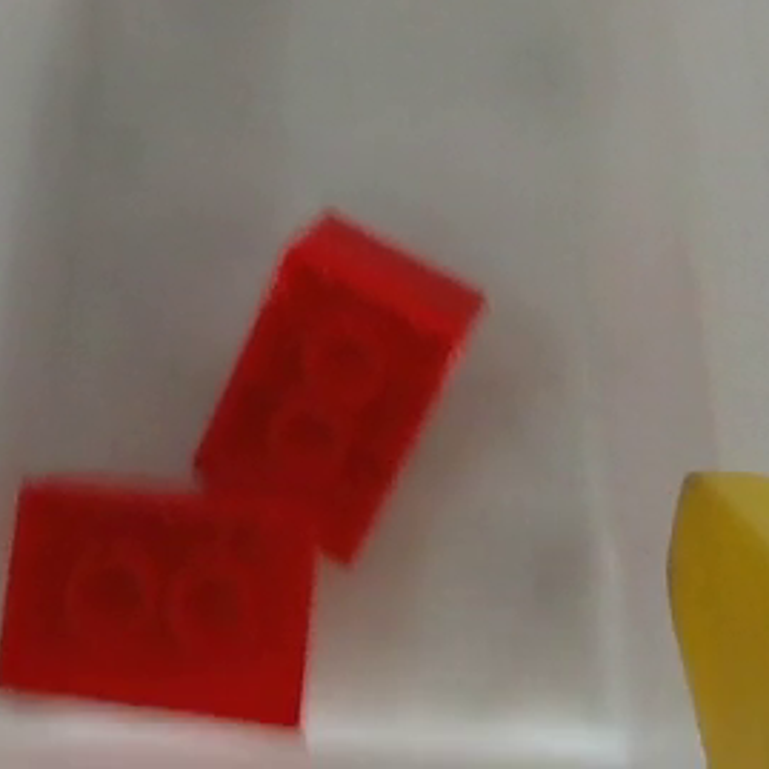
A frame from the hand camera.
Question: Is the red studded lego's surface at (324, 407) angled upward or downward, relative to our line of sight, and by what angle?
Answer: 0°

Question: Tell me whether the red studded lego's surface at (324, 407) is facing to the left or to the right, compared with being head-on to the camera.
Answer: To the left

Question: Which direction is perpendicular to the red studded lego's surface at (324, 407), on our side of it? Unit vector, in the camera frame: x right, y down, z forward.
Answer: x=-0.13, y=-0.02, z=-0.99

